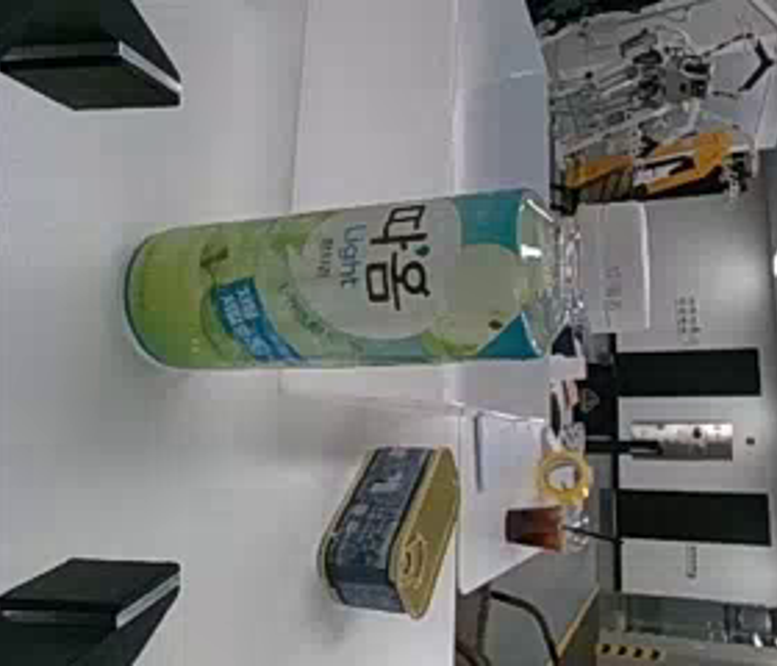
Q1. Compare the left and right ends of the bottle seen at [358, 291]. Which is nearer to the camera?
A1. right

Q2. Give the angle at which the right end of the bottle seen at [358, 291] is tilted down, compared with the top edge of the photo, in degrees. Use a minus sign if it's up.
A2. -4

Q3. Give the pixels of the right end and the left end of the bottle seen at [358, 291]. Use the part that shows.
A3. [564, 275] and [126, 308]

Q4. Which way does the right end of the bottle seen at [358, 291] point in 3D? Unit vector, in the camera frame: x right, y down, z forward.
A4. (0.90, -0.04, -0.44)

